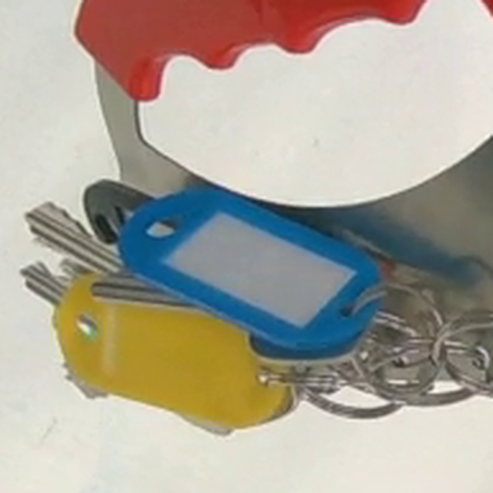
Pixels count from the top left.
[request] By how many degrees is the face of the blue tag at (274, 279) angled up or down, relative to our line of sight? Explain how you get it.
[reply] Normal (right, down, forward): [-0.45, -0.26, -0.85]
Result: up by 15 deg
